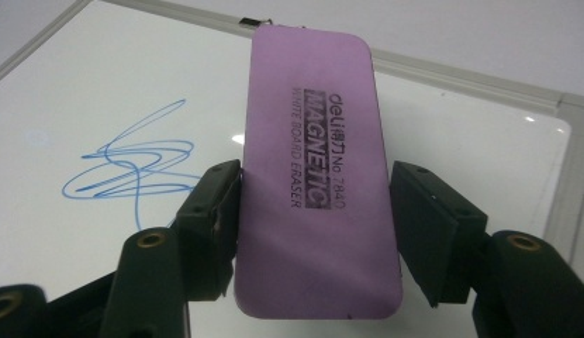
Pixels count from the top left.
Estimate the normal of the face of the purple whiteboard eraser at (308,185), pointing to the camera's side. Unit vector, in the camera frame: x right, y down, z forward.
(0.07, -0.36, -0.93)
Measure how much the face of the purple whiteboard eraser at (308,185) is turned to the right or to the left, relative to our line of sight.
to the right by 8 deg
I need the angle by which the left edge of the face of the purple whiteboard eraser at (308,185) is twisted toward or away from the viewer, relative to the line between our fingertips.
toward the viewer by 3 deg
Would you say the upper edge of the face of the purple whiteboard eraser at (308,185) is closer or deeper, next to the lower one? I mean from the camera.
deeper
